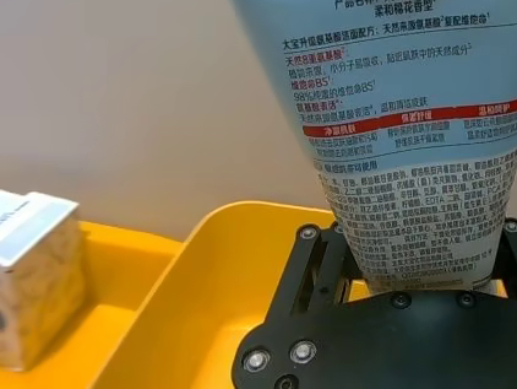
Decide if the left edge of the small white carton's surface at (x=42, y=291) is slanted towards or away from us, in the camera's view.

Towards us.

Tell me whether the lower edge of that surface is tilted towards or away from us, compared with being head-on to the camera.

Away from us.

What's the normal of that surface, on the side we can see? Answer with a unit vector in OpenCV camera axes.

(0.93, 0.28, -0.23)

